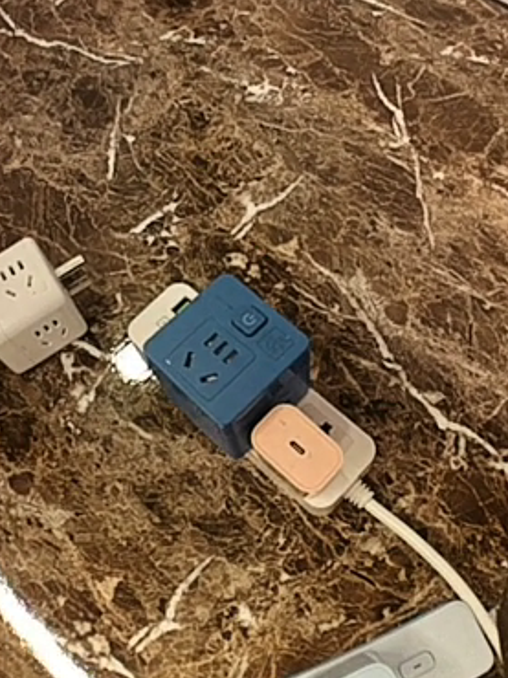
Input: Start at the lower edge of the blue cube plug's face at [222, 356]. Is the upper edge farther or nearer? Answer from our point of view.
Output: Farther
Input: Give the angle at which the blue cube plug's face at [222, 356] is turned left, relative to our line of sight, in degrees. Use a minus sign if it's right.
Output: 8
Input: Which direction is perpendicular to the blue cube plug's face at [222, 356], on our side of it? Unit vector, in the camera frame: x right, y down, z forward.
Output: (-0.08, -0.43, -0.90)
